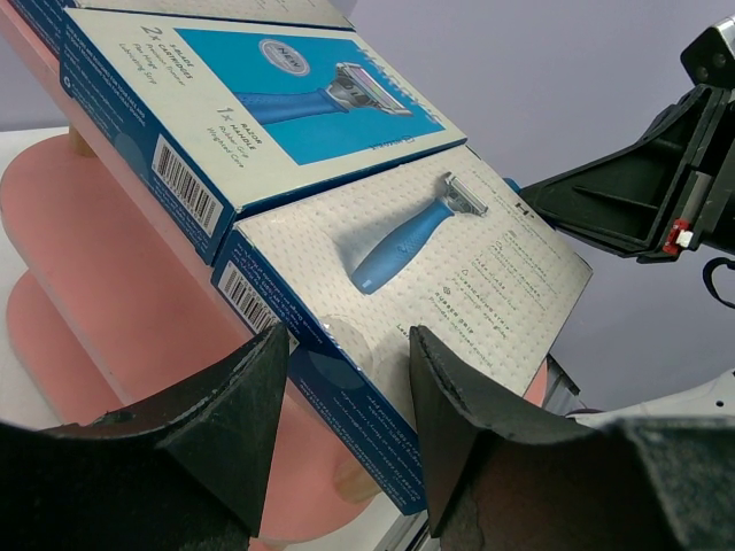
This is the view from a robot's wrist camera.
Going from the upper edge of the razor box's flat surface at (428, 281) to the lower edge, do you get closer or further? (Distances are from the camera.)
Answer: Closer
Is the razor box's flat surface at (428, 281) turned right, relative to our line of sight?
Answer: Yes
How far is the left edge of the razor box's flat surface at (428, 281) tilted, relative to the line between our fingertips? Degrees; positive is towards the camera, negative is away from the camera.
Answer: 27
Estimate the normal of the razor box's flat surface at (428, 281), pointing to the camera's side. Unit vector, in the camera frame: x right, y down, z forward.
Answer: x=0.46, y=-0.59, z=-0.66
